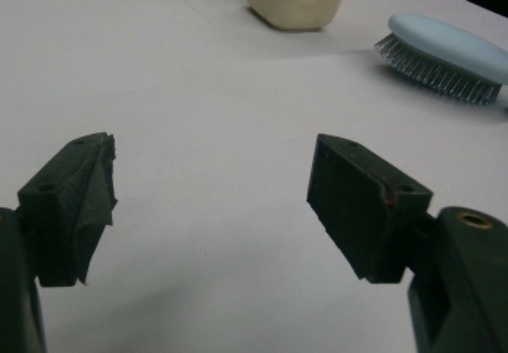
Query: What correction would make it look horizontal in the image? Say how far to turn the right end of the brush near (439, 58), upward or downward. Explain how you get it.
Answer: Ends: right (504, 91); left (383, 28)
Result: Turn it upward by 28°
